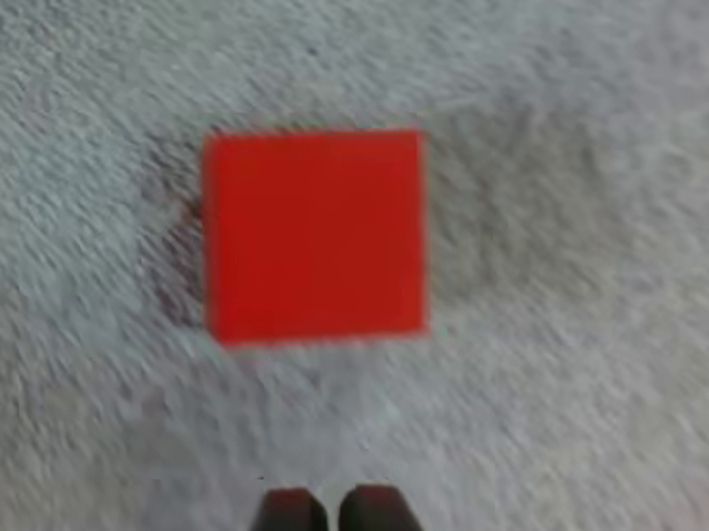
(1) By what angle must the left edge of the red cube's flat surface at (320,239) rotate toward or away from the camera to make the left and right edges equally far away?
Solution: Turn it 8 deg away from the camera.
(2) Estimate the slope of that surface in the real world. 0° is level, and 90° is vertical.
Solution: 2 deg.
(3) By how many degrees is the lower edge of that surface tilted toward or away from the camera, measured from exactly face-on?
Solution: 1 deg away from the camera.
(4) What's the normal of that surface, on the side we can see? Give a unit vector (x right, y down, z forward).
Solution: (0.16, 0.04, -0.99)
